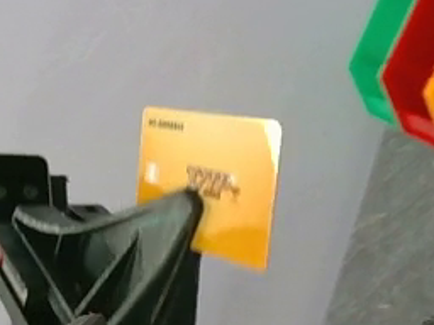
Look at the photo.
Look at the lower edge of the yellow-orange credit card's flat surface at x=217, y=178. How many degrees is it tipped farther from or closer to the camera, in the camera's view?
closer to the camera by 3 deg
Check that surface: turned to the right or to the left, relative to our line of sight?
to the left
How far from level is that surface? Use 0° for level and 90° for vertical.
36 deg
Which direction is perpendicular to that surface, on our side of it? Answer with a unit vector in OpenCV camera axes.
x=-0.75, y=-0.05, z=-0.66
